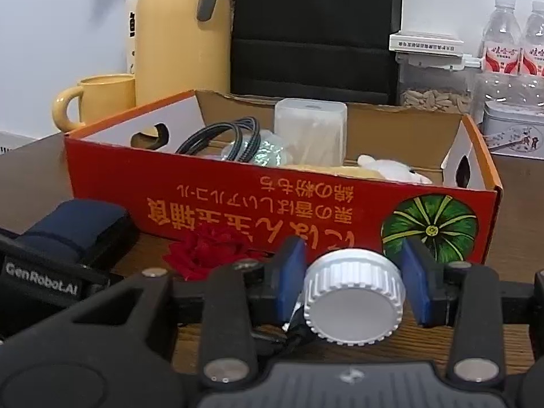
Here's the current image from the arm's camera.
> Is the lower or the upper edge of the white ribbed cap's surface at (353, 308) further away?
The lower edge
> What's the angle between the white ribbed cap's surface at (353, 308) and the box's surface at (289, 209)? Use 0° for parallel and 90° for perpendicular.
8°
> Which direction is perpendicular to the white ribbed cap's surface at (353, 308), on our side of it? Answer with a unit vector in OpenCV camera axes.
[-0.21, 0.41, -0.89]
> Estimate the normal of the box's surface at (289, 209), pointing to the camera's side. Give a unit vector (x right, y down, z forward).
[-0.33, 0.43, -0.84]
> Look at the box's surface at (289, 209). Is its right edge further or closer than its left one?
Closer
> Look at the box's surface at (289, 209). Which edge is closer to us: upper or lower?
The upper edge
